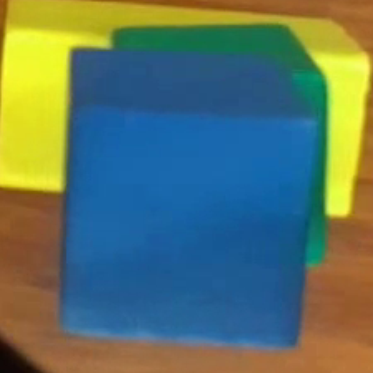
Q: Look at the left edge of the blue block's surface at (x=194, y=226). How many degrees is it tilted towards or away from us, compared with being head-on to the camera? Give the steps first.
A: Normal (right, down, forward): (0.05, 0.29, -0.96)
Result: 3 deg towards us.
